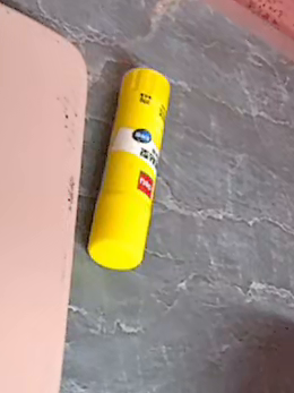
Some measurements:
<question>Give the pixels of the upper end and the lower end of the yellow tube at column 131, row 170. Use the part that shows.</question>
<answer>column 149, row 69 and column 113, row 269</answer>
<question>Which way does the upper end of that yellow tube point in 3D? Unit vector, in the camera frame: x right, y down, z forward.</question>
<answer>[0.15, -0.84, 0.52]</answer>
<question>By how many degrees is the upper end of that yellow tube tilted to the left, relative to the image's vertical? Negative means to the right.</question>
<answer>-10</answer>
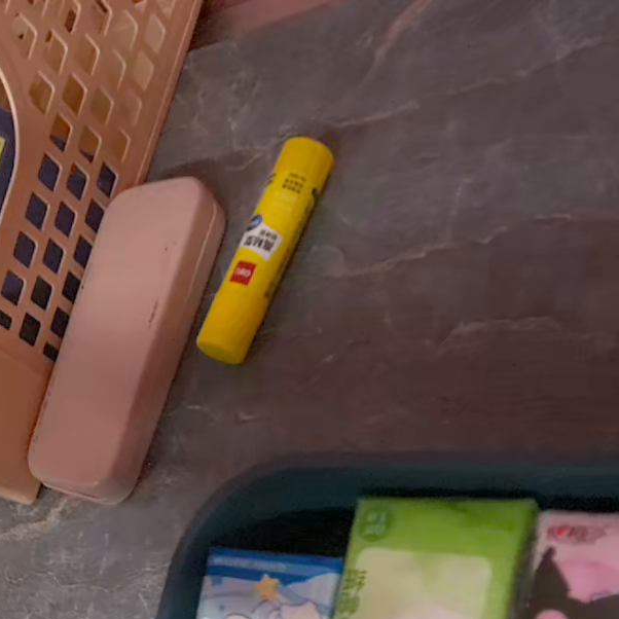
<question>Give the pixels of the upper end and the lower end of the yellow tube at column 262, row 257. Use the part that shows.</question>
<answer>column 317, row 141 and column 215, row 359</answer>
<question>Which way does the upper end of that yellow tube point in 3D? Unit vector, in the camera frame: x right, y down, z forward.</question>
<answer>[0.40, -0.86, 0.32]</answer>
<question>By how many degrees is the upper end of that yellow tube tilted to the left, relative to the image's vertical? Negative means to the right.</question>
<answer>-25</answer>
